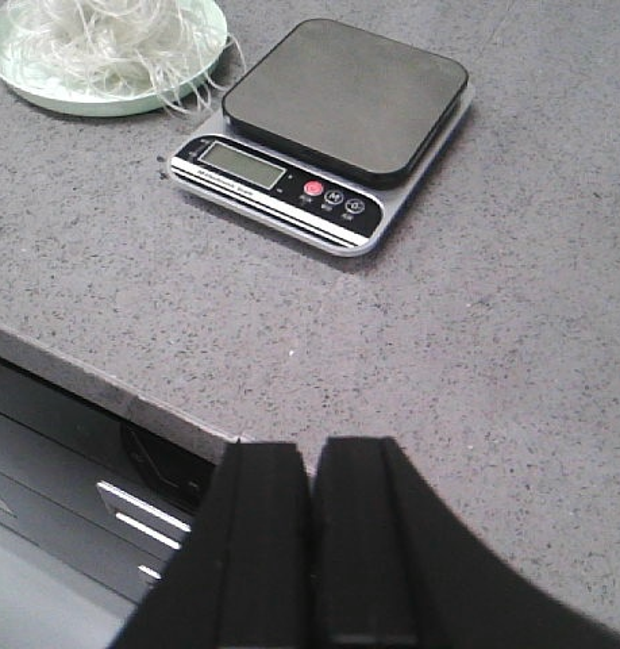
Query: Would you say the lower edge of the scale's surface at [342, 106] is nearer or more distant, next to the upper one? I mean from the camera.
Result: Nearer
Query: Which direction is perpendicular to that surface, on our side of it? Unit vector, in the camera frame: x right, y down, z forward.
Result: x=0.05, y=-0.58, z=-0.82
